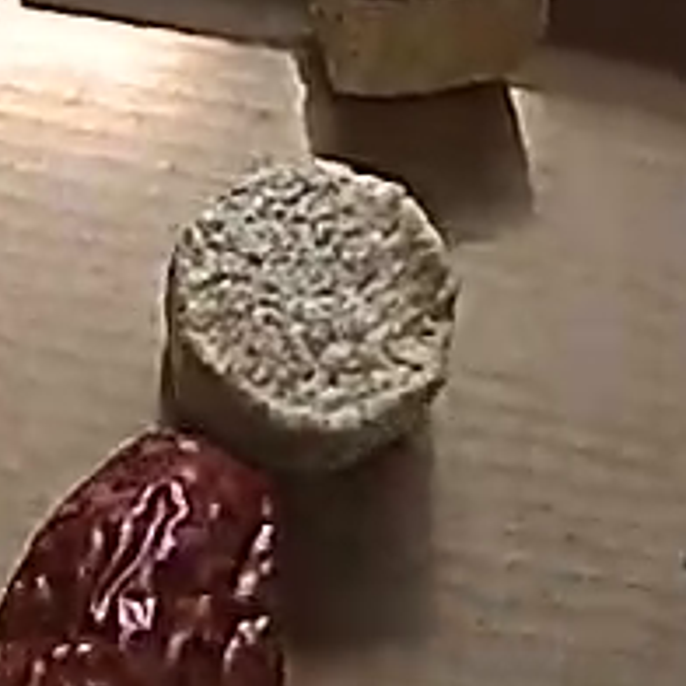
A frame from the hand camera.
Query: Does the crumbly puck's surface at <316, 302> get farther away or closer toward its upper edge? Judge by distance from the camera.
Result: Farther away
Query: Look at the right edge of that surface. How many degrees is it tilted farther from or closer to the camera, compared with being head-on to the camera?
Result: Farther from the camera by 4°
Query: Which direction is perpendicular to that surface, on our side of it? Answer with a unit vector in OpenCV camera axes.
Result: x=0.07, y=-0.34, z=-0.94
